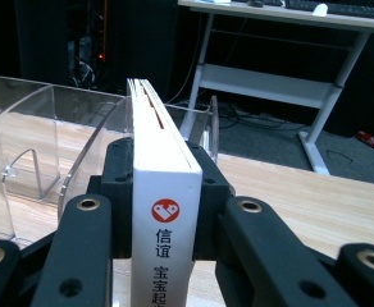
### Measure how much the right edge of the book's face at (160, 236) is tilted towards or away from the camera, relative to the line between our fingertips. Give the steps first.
Normal (right, down, forward): [0.22, 0.34, -0.91]
Line between the fingertips: [0.98, 0.01, 0.21]
Result: 1° away from the camera

